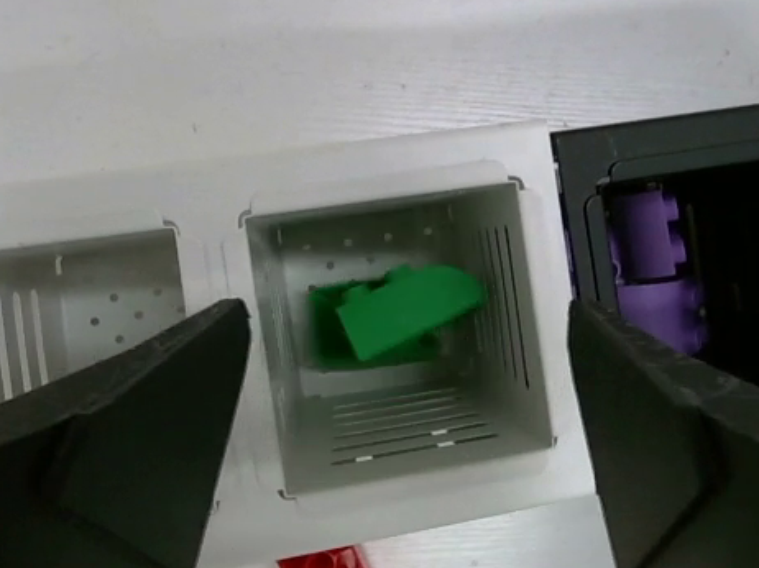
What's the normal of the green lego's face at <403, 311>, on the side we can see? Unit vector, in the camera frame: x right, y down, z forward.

[-0.05, -0.19, -0.98]

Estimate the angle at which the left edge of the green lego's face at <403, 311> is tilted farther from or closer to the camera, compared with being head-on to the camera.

farther by 1 degree

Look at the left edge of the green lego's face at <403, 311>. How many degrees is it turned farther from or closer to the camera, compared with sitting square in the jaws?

closer by 1 degree

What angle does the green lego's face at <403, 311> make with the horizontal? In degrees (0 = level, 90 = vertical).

16 degrees

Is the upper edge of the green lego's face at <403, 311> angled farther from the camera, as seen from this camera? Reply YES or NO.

YES

